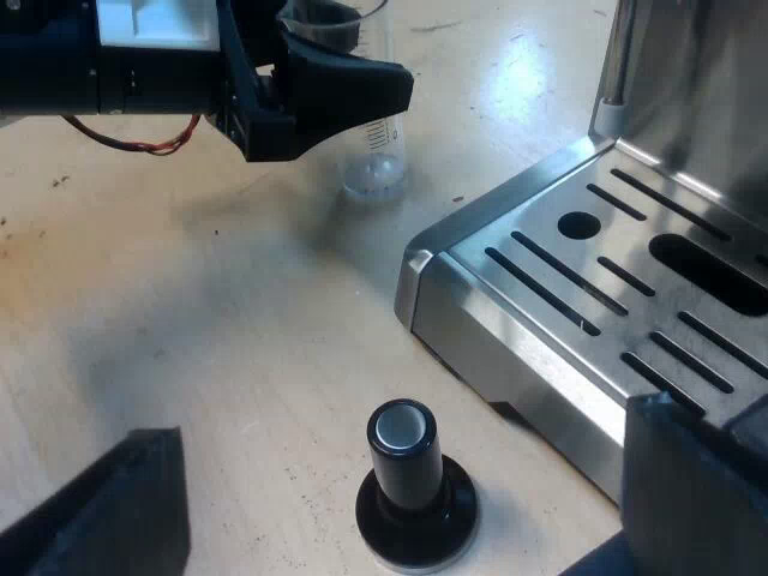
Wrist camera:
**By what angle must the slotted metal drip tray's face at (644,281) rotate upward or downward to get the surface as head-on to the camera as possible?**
turn it down by 43°

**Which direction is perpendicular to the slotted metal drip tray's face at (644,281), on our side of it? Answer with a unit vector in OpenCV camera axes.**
[-0.12, -0.68, -0.73]

